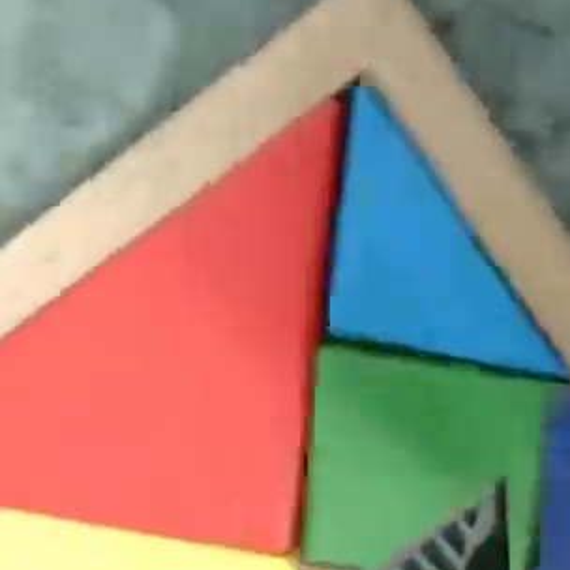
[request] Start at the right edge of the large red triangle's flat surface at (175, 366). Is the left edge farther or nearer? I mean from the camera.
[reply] Farther.
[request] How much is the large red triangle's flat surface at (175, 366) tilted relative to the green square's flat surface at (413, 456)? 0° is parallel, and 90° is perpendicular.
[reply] 0 degrees.
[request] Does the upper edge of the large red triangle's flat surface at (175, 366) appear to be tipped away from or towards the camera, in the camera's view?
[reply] Towards.
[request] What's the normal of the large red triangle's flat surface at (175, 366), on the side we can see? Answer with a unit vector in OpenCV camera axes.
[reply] [-0.33, 0.23, -0.92]
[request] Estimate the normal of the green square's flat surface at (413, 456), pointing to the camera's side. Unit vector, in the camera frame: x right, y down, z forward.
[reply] [-0.32, 0.23, -0.92]
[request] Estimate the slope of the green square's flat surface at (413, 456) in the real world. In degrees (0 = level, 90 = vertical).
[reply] 1 degree.
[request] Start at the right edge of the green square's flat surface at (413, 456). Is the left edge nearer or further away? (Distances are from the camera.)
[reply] Further away.
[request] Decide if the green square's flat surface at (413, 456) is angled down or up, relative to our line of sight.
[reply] Down.
